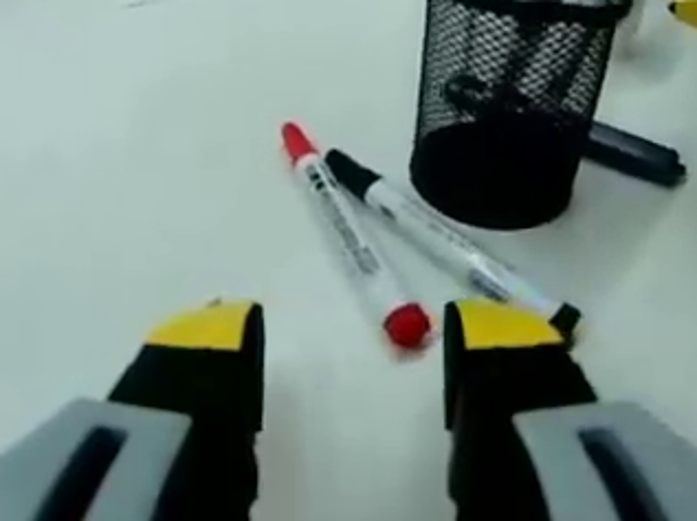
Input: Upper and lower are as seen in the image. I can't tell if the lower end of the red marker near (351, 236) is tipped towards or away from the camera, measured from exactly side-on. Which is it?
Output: Towards.
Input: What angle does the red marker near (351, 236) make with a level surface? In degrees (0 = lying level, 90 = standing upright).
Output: 2°.
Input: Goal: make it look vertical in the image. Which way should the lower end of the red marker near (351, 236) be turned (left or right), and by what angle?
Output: Turn it left by 30°.
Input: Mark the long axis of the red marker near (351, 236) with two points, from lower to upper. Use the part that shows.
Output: (419, 347) and (286, 122)
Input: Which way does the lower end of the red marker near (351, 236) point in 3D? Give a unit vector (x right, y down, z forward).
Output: (0.39, 0.71, -0.59)
